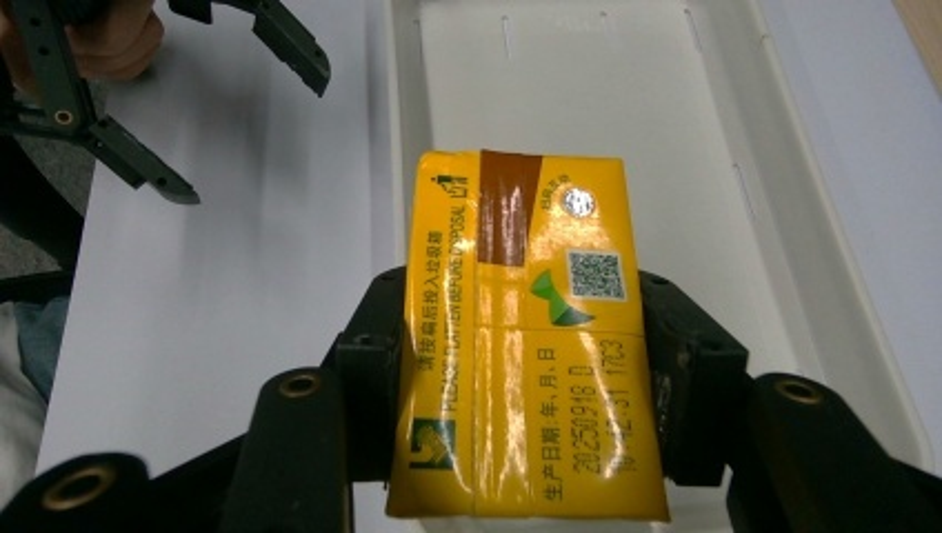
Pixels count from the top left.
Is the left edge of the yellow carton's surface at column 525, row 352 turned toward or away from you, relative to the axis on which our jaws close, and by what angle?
Toward by 1°
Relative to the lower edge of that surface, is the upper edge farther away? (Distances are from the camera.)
Yep
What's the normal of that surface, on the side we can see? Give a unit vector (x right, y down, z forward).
x=0.02, y=-0.35, z=-0.94
